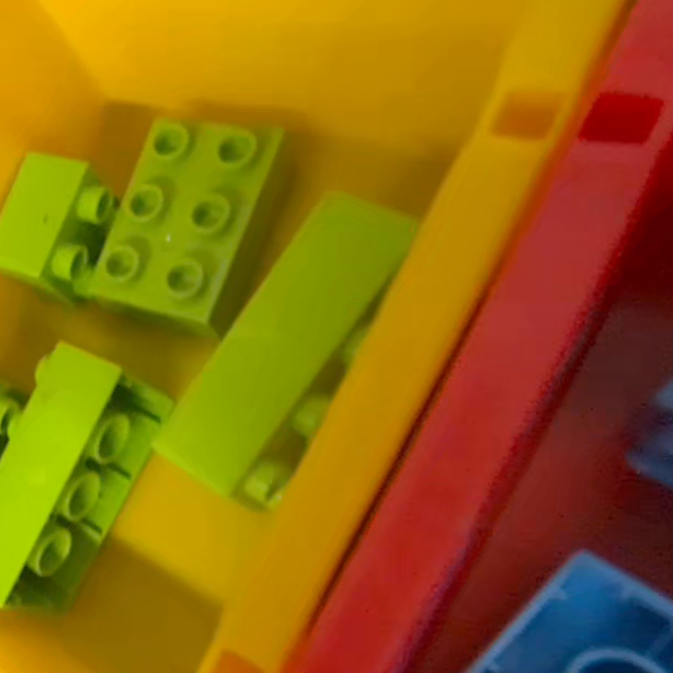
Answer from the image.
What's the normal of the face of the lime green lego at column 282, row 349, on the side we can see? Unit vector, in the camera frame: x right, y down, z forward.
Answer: [-0.13, -0.27, -0.95]
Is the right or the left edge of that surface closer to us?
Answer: Right.
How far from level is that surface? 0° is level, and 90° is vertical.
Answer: 1 deg.
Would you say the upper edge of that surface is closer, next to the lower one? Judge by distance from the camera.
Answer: No.
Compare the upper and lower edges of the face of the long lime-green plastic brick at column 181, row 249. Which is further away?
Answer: Upper.
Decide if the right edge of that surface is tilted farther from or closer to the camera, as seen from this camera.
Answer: Closer.
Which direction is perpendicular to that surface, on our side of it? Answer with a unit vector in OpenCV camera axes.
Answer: [-0.09, -0.25, -0.96]
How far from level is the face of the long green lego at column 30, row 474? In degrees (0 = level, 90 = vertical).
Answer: 2 deg.
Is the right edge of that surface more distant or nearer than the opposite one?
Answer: Nearer.
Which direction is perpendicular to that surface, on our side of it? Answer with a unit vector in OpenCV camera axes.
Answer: [-0.11, -0.23, -0.97]
